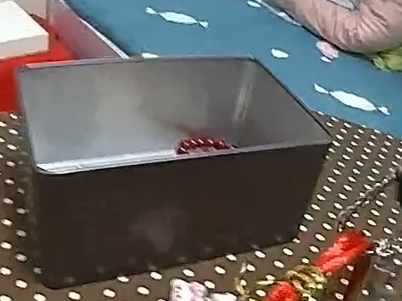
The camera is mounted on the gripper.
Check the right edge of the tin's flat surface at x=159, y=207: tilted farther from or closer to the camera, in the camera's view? Farther.
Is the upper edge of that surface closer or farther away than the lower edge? Closer.
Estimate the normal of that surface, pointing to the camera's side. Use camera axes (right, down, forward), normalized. [0.38, 0.57, -0.73]
